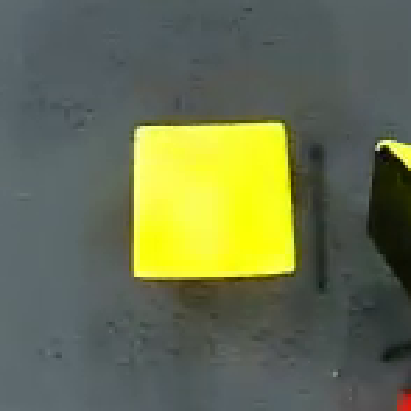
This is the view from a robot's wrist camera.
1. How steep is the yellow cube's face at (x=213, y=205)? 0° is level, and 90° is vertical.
4 degrees
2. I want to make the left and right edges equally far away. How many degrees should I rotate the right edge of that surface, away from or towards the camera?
turn it towards the camera by 1 degree
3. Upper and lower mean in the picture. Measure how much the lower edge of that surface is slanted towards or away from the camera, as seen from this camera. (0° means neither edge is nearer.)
towards by 11 degrees
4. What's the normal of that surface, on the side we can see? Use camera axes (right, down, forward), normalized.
[0.01, -0.19, -0.98]
